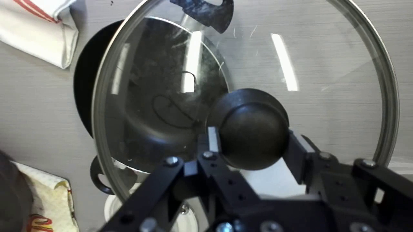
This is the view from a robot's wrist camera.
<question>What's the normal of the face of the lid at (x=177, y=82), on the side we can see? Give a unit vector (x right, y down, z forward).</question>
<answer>[-0.02, 0.11, -0.99]</answer>
